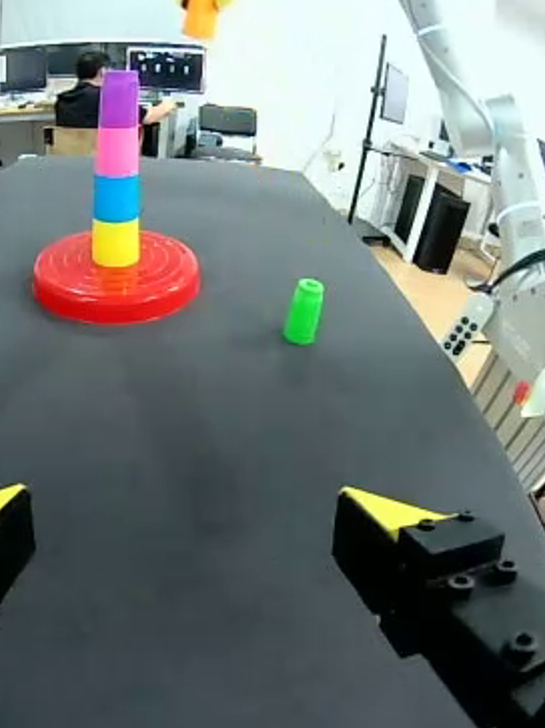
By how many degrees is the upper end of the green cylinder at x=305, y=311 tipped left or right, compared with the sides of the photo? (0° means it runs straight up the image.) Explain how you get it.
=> Ends: upper x=312, y=278; lower x=297, y=344
Result: 13 degrees right
